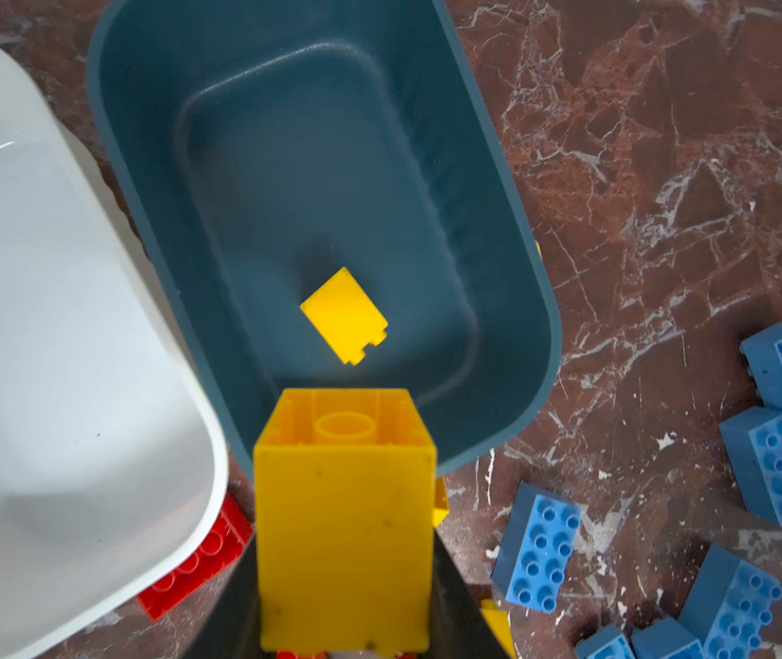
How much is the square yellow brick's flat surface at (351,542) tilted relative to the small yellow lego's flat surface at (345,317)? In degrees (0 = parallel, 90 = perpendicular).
7°.
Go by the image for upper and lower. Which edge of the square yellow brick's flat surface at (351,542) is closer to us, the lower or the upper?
Upper.
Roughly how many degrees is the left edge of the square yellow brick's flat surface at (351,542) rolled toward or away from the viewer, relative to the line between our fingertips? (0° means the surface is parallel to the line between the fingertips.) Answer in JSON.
{"direction": "away", "degrees": 1}
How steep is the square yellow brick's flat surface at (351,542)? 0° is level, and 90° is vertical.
7°.
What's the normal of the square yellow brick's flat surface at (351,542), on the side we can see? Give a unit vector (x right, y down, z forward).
[0.12, 0.09, -0.99]
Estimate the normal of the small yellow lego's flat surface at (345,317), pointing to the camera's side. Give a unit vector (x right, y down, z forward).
[0.22, 0.04, -0.97]
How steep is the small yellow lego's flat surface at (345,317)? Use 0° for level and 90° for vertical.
2°.
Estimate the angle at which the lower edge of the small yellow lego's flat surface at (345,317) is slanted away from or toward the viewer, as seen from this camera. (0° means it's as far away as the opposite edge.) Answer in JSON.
{"direction": "away", "degrees": 1}
